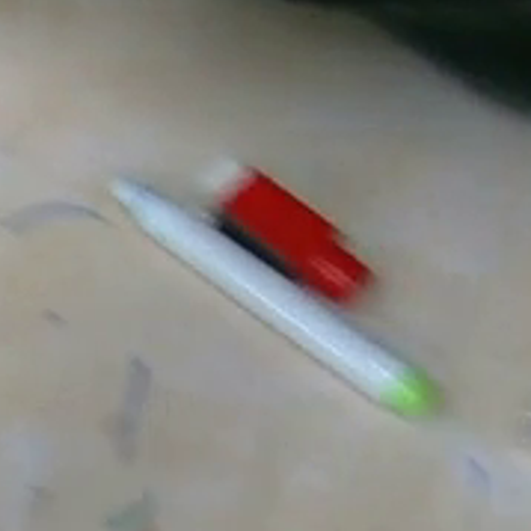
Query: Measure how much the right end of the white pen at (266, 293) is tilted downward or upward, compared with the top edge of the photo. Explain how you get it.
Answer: Ends: right (430, 411); left (112, 184)
Result: downward by 36°
